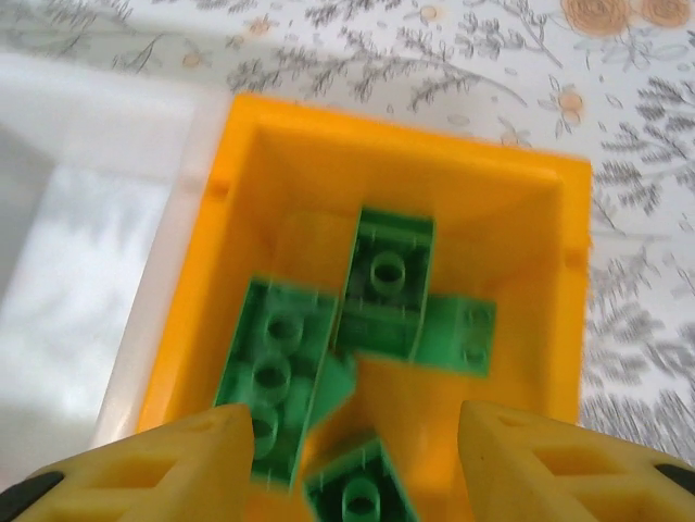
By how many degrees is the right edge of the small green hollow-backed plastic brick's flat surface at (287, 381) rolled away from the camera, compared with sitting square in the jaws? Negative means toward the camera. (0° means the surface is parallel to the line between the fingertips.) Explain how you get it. Normal (right, down, forward): [0.07, -0.24, -0.97]
Line between the fingertips: [1.00, -0.02, -0.01]
Result: 4
